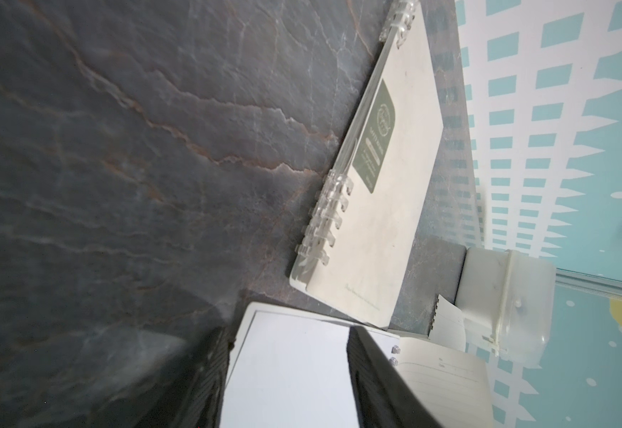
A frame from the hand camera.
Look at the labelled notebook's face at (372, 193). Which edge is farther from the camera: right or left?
The right edge.
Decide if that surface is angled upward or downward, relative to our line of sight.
Downward.
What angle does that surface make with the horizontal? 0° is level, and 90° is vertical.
2 degrees.
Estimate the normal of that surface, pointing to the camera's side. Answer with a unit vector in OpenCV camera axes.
(0.80, 0.13, -0.59)
